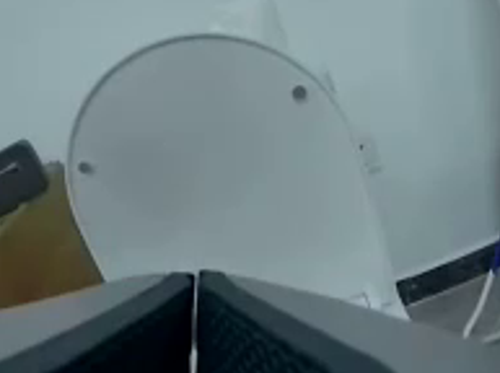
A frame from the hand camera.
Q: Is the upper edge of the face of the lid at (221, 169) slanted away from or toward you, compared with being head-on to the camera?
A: Toward me.
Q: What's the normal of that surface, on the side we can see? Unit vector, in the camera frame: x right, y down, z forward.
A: x=-0.04, y=0.43, z=-0.90
